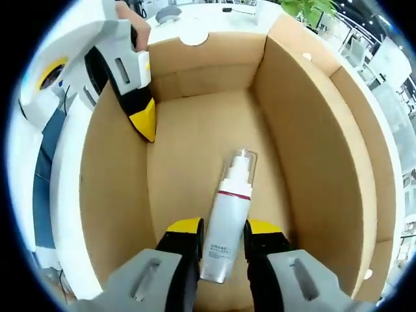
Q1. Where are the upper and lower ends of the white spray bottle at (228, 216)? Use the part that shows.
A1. (243, 149) and (208, 281)

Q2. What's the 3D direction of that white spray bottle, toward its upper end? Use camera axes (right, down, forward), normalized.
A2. [0.29, -0.83, 0.48]

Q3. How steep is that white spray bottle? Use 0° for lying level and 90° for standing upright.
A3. 9 degrees

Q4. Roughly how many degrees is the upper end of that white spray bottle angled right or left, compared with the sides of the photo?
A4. Right by 15 degrees

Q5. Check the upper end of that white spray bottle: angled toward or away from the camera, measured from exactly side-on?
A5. Away from the camera

